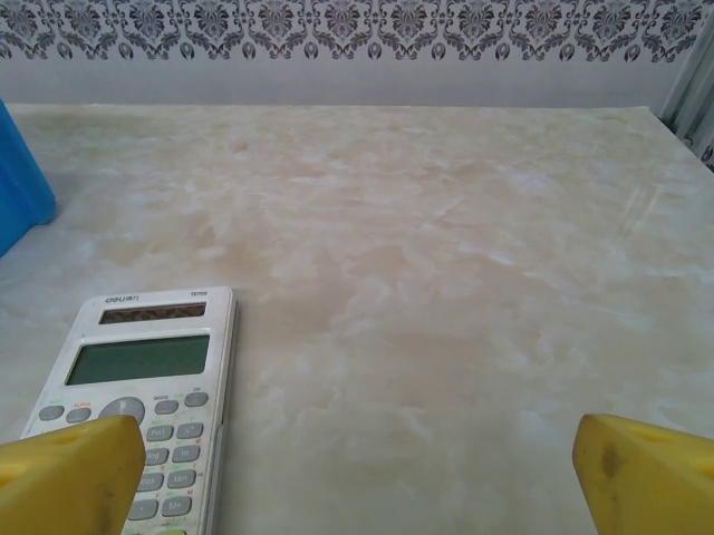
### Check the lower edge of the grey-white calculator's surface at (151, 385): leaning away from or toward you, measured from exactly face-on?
Toward.

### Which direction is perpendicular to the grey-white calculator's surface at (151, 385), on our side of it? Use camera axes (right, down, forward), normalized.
(-0.01, -0.73, -0.68)

